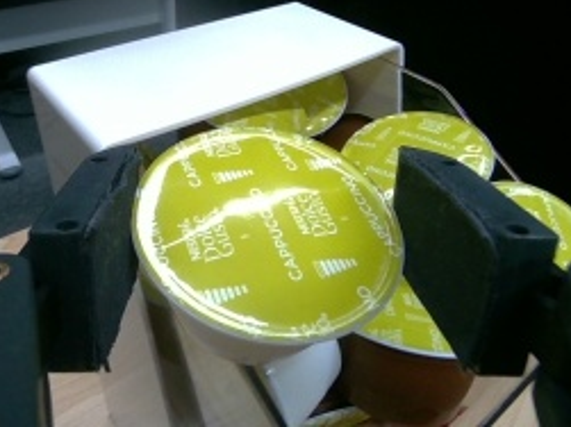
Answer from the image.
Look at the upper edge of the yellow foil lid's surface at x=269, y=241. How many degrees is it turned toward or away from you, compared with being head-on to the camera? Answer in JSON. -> {"direction": "away", "degrees": 34}
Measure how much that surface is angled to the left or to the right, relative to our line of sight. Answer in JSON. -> {"direction": "right", "degrees": 11}
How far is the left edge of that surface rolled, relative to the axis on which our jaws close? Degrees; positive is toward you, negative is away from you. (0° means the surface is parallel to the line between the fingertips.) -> 5
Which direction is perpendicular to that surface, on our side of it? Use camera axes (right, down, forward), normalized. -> x=0.18, y=-0.60, z=-0.78
